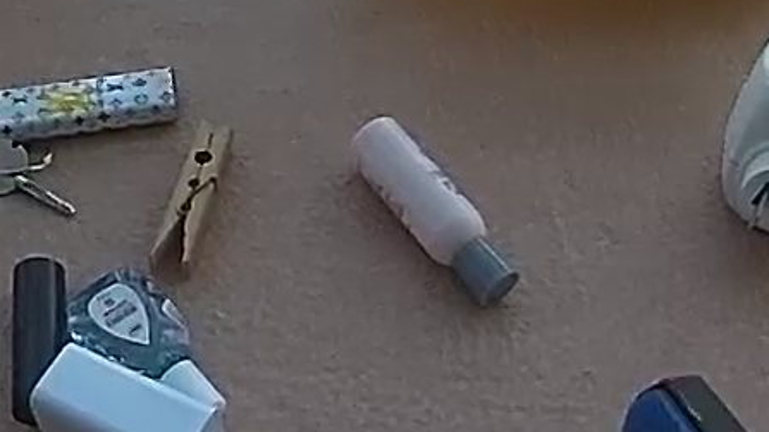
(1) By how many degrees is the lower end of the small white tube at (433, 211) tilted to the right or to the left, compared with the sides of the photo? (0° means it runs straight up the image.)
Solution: to the right by 40°
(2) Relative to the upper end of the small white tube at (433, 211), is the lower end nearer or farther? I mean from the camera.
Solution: nearer
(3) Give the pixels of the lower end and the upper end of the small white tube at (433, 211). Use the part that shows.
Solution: (503, 296) and (363, 126)
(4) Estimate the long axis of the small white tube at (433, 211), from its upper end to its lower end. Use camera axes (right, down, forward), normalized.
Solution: [0.58, 0.72, -0.37]
